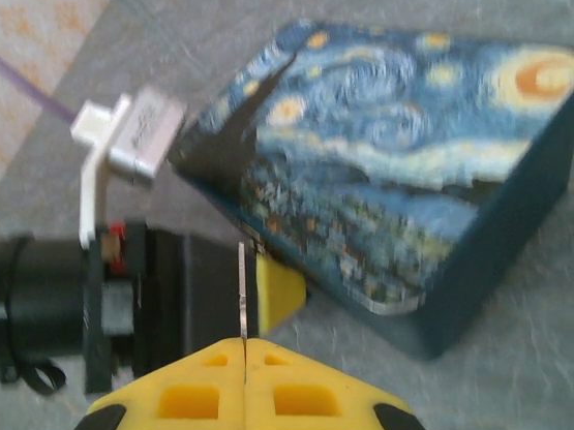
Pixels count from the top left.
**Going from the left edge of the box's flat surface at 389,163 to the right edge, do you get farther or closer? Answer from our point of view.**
closer

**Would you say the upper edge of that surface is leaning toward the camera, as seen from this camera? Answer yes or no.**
no

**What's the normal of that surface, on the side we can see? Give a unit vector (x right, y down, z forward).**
[-0.41, -0.49, -0.77]

